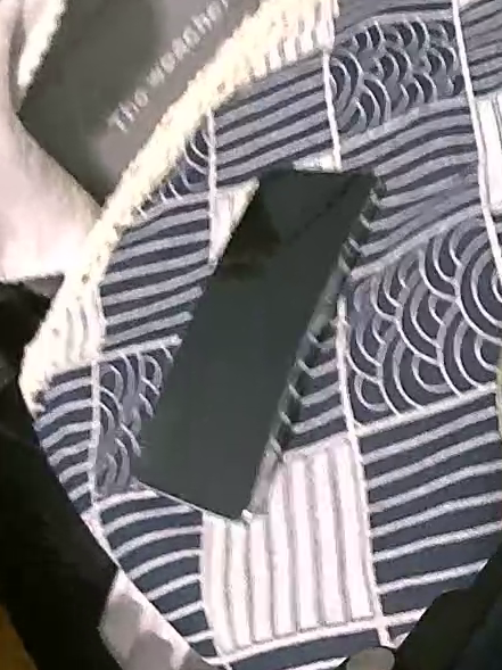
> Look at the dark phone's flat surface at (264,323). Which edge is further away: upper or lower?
Upper
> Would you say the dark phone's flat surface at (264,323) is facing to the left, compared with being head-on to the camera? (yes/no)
Yes
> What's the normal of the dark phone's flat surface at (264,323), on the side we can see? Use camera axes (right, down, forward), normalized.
(-0.54, -0.48, -0.70)
